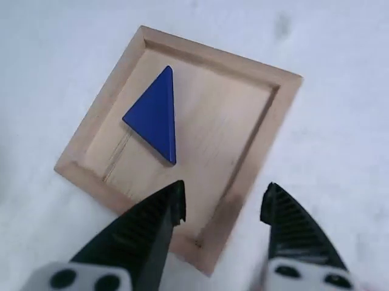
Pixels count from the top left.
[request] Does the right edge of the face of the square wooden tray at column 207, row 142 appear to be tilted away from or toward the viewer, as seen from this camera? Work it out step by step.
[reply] Normal (right, down, forward): x=-0.24, y=-0.31, z=-0.92
Result: toward
